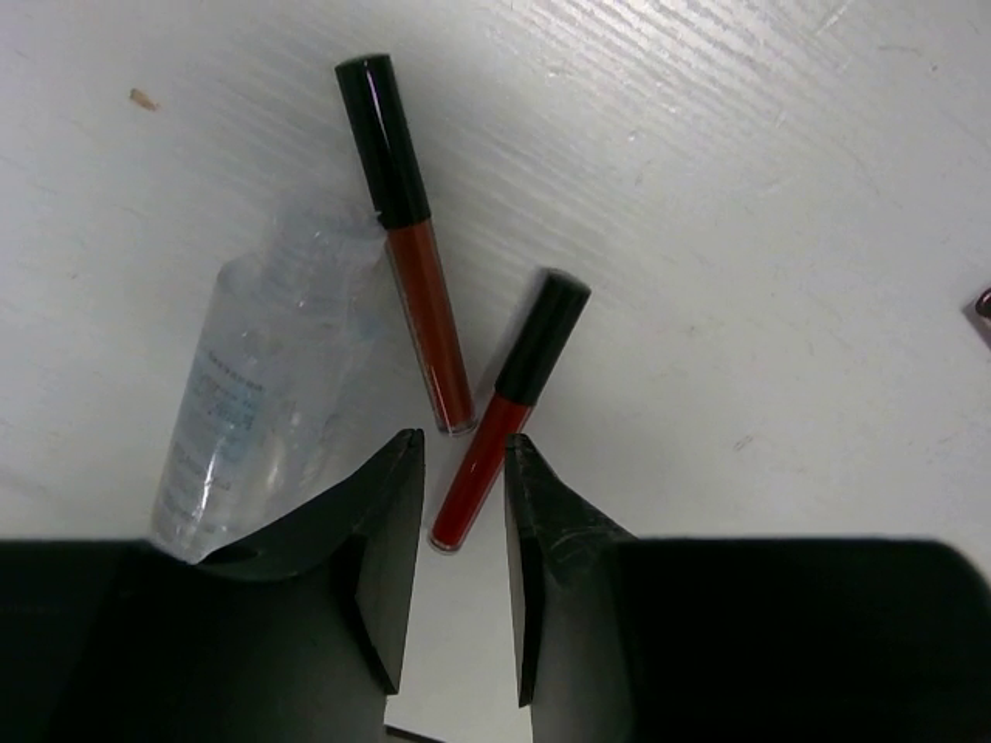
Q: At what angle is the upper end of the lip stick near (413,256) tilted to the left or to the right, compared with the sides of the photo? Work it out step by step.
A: Ends: upper (362,56); lower (459,433)
Result: Left by 14°
